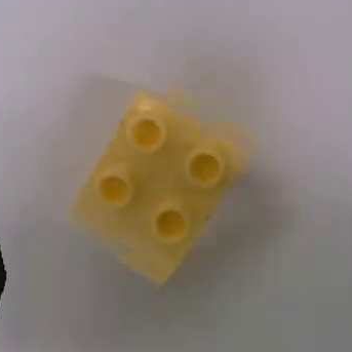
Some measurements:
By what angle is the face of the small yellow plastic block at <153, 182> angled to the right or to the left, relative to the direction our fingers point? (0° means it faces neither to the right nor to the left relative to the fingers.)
to the left by 5 degrees

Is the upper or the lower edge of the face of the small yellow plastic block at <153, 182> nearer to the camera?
the upper edge

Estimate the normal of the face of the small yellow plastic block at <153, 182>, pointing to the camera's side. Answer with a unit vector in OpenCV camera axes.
[-0.12, 0.25, -0.96]

